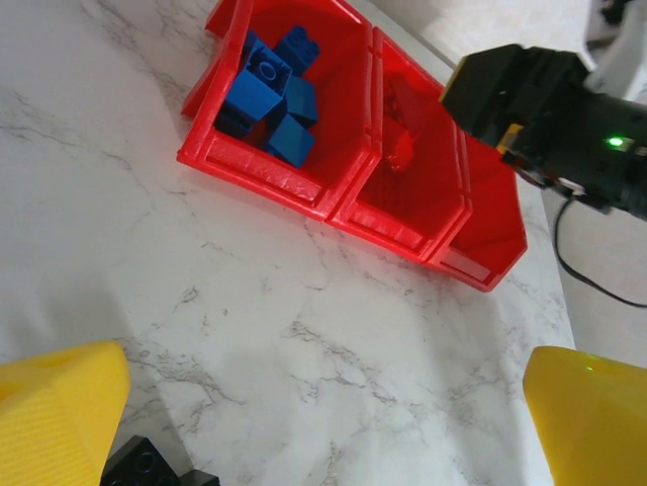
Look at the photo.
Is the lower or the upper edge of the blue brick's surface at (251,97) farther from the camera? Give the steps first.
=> Normal (right, down, forward): (-0.10, 0.89, -0.45)
Result: Lower.
